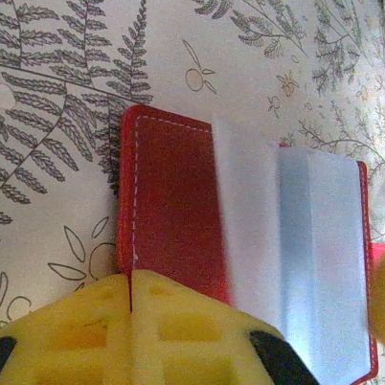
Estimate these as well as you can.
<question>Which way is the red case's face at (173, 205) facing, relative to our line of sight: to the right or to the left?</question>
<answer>right</answer>
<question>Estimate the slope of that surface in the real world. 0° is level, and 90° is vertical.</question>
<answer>3°</answer>
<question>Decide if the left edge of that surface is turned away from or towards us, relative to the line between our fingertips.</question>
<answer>towards</answer>
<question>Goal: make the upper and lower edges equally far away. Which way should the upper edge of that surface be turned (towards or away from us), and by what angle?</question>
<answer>turn it towards us by 1°</answer>
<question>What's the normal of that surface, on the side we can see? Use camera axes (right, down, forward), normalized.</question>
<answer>x=0.72, y=-0.04, z=-0.69</answer>
